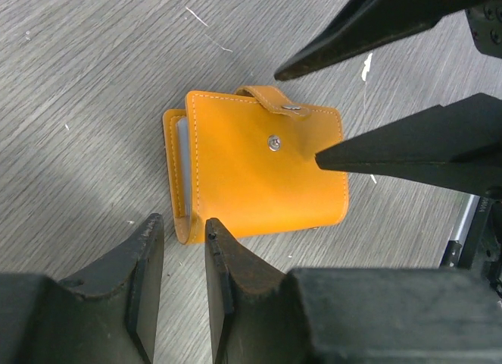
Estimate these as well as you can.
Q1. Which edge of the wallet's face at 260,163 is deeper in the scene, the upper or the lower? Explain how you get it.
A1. Normal (right, down, forward): [0.57, -0.10, -0.82]
Result: Upper

